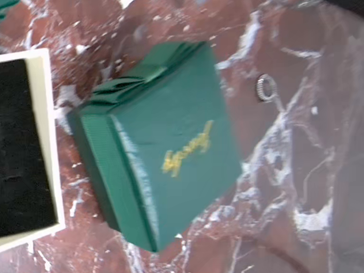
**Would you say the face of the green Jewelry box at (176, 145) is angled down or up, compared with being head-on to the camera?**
down

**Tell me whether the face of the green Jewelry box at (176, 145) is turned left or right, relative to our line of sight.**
right

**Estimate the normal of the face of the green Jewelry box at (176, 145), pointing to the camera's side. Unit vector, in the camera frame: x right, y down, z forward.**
x=0.84, y=0.09, z=-0.53

